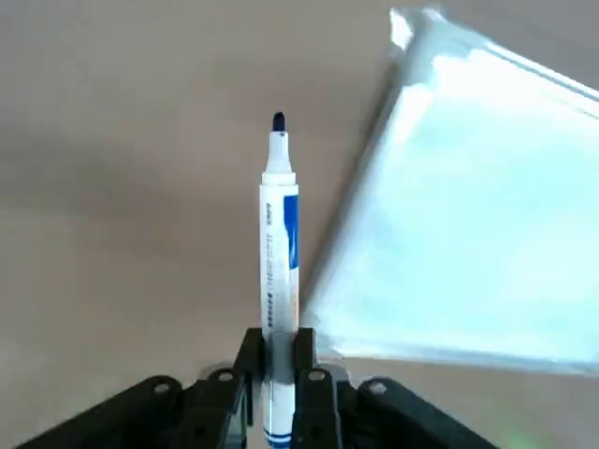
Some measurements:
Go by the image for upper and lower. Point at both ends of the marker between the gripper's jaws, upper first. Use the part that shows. x=278, y=112 and x=280, y=448
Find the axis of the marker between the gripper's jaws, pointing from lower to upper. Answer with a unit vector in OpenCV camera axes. x=0.00, y=-0.99, z=-0.14
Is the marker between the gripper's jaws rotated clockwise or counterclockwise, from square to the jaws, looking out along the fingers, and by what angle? Clockwise by 1°.
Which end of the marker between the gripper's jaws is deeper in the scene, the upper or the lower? Lower.
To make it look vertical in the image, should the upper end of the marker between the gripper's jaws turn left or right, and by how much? 0°.
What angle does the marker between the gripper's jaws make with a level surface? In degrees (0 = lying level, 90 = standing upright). 20°.
